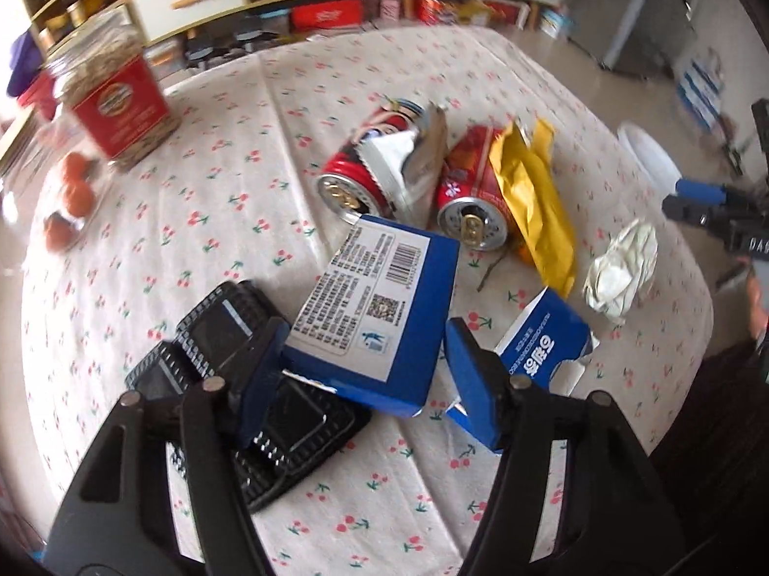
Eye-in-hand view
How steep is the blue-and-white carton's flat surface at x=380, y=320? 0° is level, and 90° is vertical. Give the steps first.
Normal (right, down, forward): x=0.07, y=-0.55, z=-0.83
Up: x=0.09, y=-0.30, z=-0.95
Result: 16°

